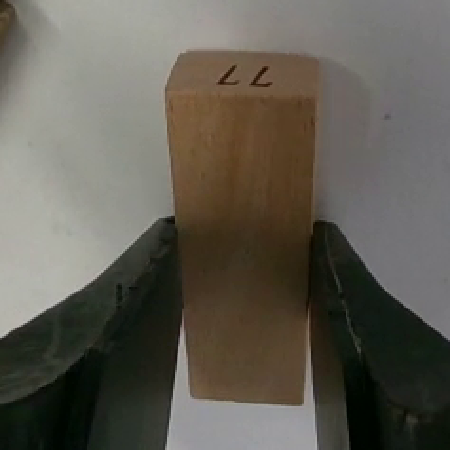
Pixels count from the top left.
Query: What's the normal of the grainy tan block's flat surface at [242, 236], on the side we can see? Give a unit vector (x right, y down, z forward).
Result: (-0.14, 0.64, -0.76)
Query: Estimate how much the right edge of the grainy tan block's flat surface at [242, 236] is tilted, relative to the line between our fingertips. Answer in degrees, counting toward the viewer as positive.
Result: 5
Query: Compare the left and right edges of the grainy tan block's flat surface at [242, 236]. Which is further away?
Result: left
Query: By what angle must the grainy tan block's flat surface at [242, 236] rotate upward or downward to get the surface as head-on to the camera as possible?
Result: turn it 41° up
